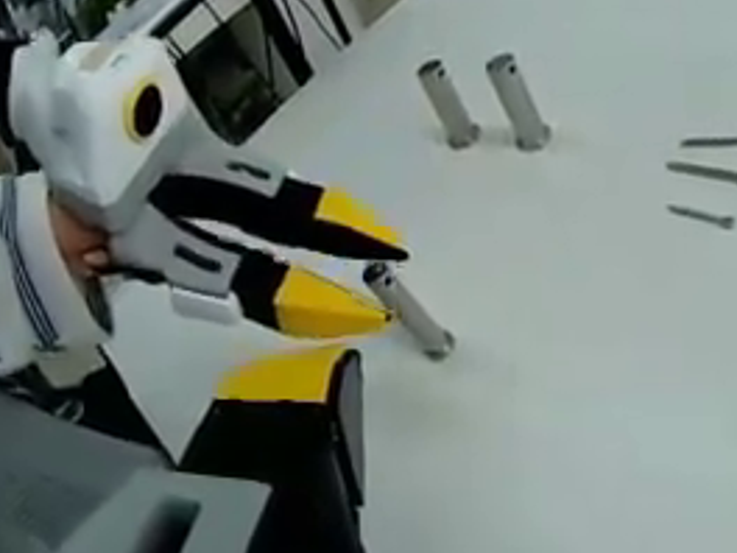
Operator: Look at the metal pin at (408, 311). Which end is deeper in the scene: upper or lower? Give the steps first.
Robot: Ends: lower (449, 354); upper (369, 267)
Axis, upper to lower (right, down, forward): [0.54, 0.60, 0.59]
Result: The lower end
